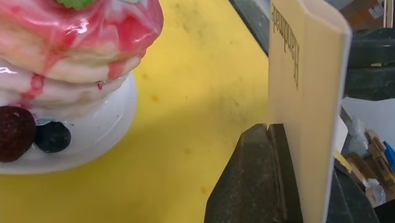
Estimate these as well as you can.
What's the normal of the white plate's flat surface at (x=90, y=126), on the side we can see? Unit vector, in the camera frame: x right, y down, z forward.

x=0.68, y=-0.45, z=-0.58

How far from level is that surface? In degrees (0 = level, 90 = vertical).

4°.

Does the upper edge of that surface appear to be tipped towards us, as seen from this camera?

No.

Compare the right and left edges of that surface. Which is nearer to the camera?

The left edge.

